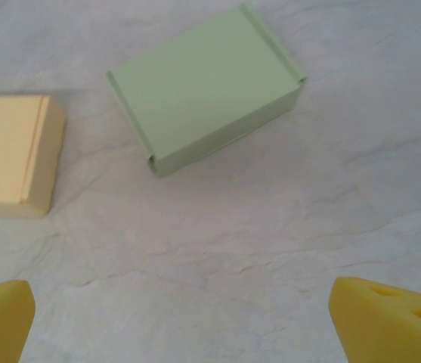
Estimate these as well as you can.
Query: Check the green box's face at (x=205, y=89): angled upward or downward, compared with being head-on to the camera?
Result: Upward
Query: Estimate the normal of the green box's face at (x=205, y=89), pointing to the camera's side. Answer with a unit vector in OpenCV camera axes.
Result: (0.01, -0.27, -0.96)
